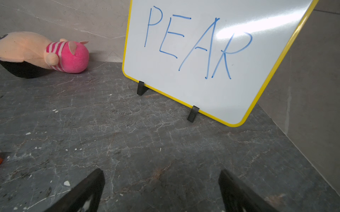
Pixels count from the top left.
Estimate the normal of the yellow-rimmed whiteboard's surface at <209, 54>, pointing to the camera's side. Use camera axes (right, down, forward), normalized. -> [-0.42, 0.21, -0.88]
